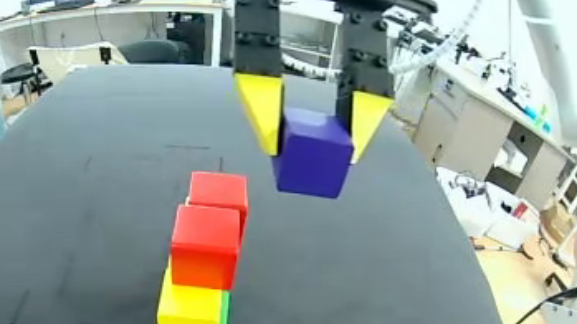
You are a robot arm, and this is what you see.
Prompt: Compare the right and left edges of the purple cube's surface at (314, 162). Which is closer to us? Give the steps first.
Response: Normal (right, down, forward): x=0.11, y=0.42, z=-0.90
Result: The left edge

